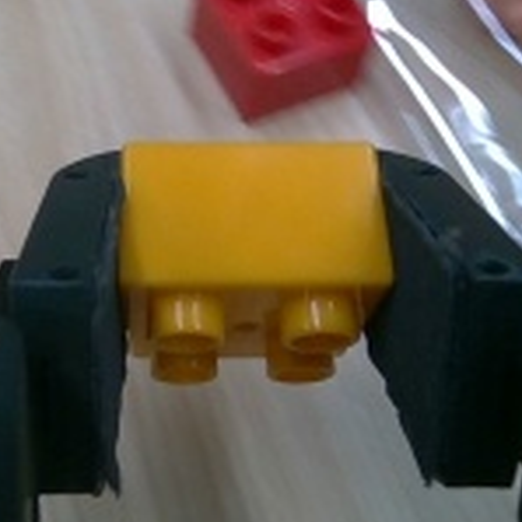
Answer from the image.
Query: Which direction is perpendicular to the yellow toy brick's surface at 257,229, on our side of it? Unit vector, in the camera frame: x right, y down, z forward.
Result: x=0.10, y=-0.38, z=-0.92
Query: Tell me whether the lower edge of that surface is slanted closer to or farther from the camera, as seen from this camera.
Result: Closer
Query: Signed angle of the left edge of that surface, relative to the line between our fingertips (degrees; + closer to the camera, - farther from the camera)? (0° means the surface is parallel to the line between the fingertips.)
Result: 0
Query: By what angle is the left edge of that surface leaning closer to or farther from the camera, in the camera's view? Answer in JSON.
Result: {"direction": "closer", "degrees": 6}
